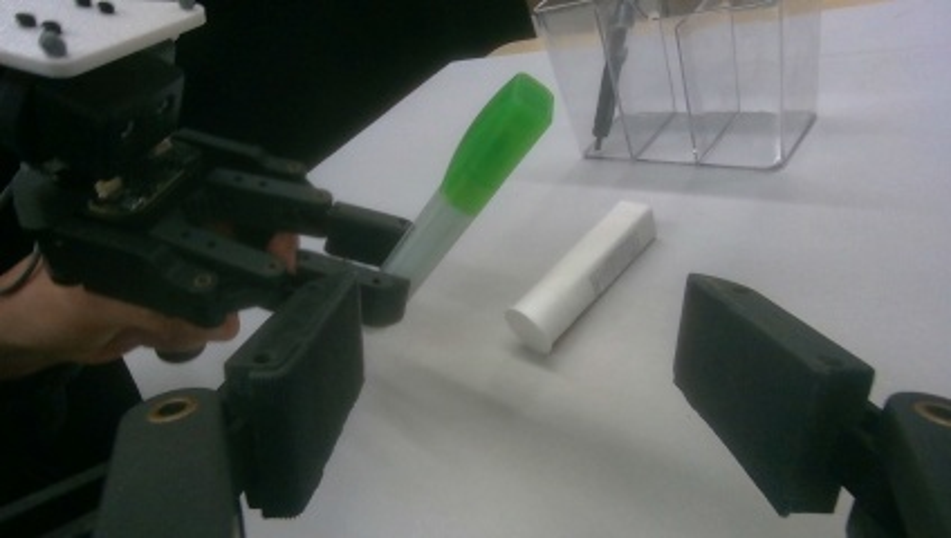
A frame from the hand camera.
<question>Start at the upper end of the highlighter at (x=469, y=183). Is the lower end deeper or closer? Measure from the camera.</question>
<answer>deeper</answer>
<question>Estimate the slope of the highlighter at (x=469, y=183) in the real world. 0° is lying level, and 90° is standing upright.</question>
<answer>36°</answer>
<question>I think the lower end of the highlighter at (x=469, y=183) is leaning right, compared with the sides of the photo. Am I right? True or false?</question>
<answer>false</answer>
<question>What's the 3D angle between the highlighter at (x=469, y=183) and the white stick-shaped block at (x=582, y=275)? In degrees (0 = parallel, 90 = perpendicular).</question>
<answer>64°</answer>
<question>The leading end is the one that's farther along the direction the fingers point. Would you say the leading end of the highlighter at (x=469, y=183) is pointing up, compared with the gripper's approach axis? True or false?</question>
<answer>false</answer>
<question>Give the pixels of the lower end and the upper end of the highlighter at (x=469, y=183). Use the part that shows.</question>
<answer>(x=399, y=278) and (x=542, y=83)</answer>
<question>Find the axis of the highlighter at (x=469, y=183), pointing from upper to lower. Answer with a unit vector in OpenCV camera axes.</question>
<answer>[-0.51, 0.57, 0.65]</answer>
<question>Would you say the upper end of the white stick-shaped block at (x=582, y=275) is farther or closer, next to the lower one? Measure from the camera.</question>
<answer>farther</answer>
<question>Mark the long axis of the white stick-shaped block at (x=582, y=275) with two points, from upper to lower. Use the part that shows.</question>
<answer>(x=647, y=205) and (x=520, y=341)</answer>
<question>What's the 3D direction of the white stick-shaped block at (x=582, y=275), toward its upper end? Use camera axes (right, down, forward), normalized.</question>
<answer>[0.68, -0.62, 0.40]</answer>
